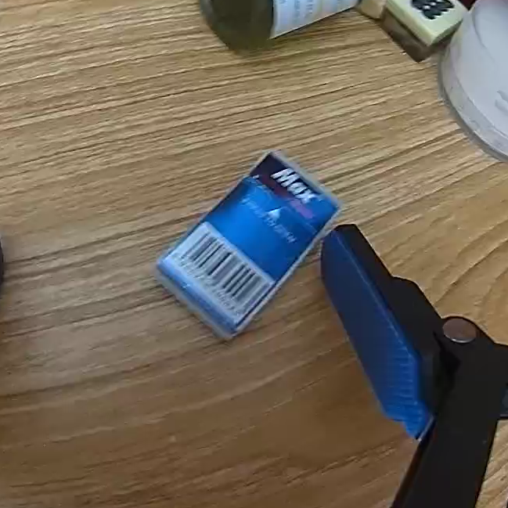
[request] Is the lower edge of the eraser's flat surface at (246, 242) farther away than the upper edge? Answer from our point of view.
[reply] Nope.
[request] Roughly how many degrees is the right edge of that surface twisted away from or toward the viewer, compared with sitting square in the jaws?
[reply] Away by 3 degrees.
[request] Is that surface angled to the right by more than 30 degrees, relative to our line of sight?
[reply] Nope.
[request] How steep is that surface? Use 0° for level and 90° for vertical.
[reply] 1 degree.
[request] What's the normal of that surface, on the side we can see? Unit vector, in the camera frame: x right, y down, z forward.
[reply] [0.23, -0.33, -0.92]
